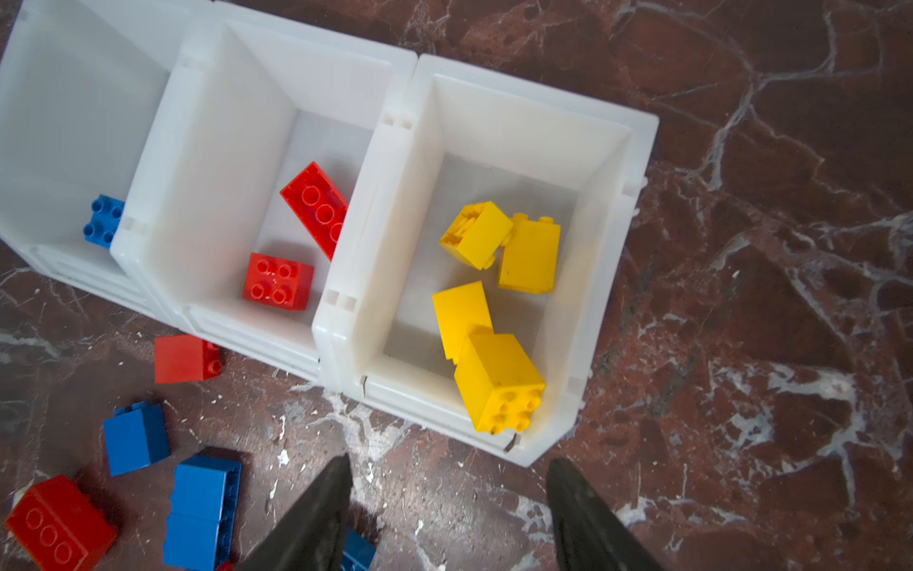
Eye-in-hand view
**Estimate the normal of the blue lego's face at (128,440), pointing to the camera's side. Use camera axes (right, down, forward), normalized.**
x=-0.06, y=-0.09, z=-0.99

